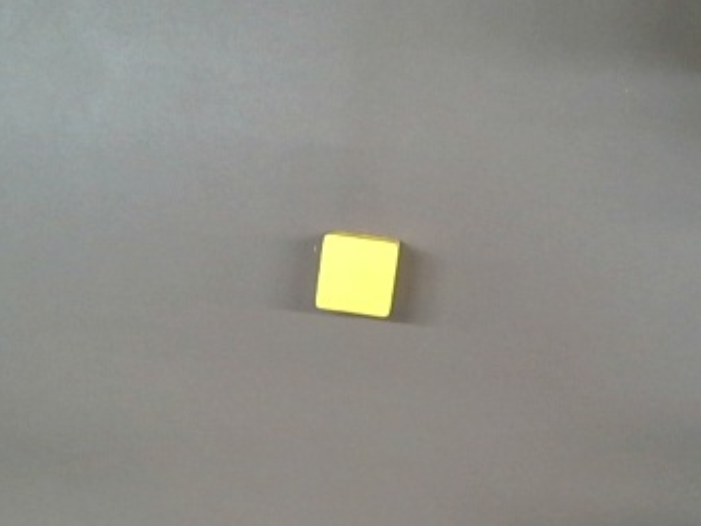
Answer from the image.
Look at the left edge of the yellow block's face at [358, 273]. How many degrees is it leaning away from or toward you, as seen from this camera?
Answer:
Away by 5 degrees.
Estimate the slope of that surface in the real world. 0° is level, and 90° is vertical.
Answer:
1 degree.
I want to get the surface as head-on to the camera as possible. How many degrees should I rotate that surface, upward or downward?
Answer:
Turn it up by 4 degrees.
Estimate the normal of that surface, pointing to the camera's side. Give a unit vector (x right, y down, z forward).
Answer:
[-0.09, 0.06, -0.99]
